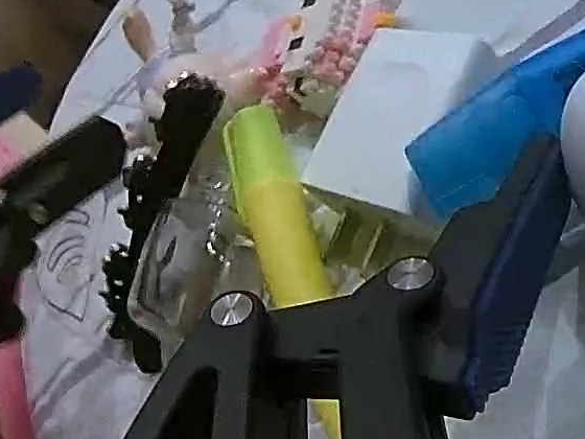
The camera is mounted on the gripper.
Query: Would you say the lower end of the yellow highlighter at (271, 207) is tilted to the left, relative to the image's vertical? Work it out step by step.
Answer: Ends: lower (302, 305); upper (248, 106)
Result: nope
